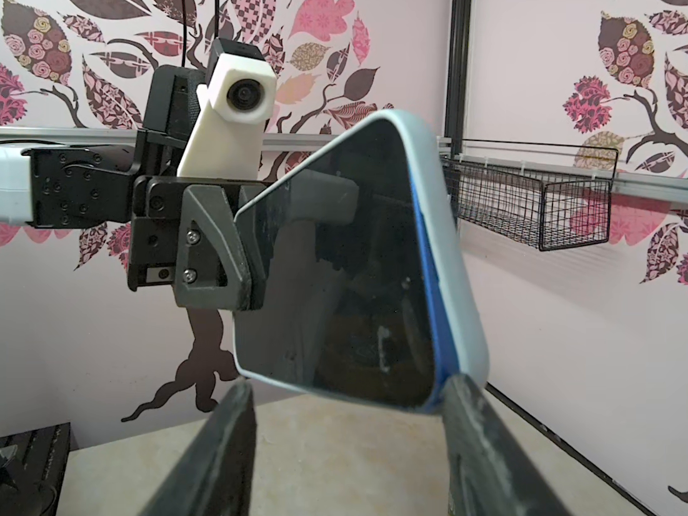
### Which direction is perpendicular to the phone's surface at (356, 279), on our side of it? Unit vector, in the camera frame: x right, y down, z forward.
(-0.87, 0.07, -0.50)

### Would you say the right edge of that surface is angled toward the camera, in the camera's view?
Yes

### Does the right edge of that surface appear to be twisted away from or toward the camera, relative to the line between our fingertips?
Toward the camera

